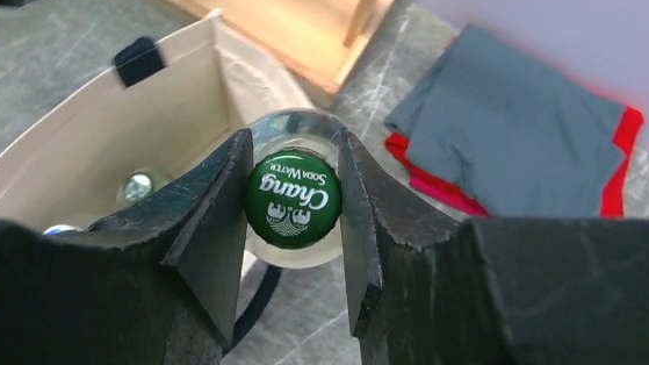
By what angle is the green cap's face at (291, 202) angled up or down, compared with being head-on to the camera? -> Down by 13 deg.
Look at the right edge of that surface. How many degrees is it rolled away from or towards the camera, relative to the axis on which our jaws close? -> Towards the camera by 4 deg.
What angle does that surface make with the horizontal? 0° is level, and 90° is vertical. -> 24 deg.
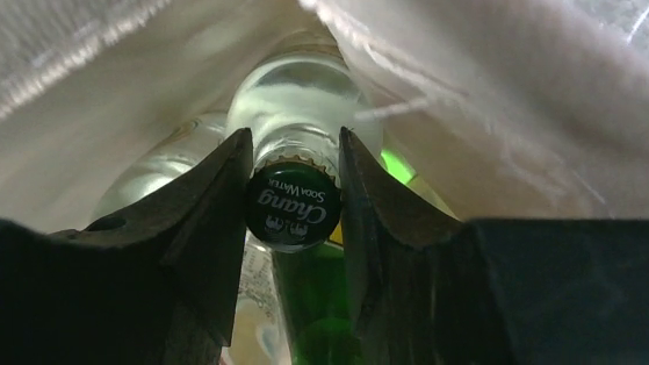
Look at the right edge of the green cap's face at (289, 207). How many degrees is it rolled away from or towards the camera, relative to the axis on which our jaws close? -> Away from the camera by 1 deg.
